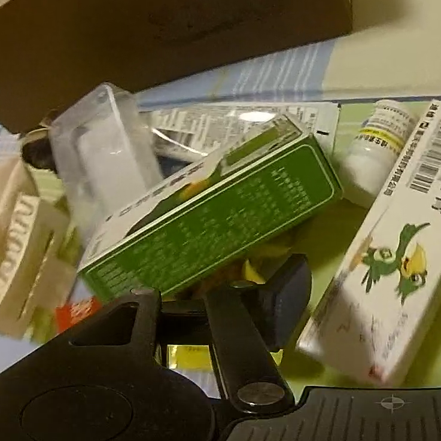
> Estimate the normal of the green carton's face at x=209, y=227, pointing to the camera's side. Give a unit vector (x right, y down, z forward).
[0.00, 0.34, -0.94]
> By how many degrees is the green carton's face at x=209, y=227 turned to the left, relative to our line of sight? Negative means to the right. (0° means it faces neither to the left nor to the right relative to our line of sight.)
1
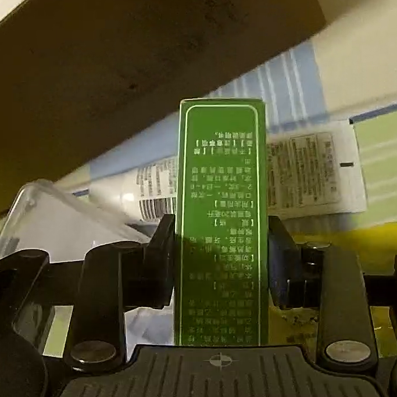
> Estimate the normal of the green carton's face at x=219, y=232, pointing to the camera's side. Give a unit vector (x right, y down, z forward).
[-0.10, -0.24, -0.96]
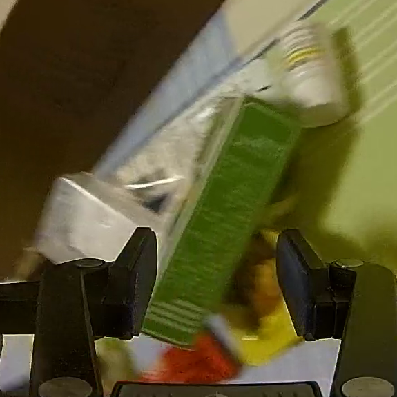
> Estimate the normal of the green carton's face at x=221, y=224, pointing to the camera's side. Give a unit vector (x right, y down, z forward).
[0.10, 0.20, -0.97]
